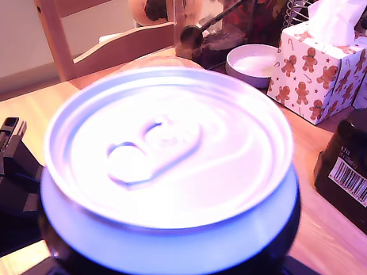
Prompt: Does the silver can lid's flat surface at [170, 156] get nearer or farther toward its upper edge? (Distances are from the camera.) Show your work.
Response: Normal (right, down, forward): [0.02, -0.73, -0.68]
Result: farther

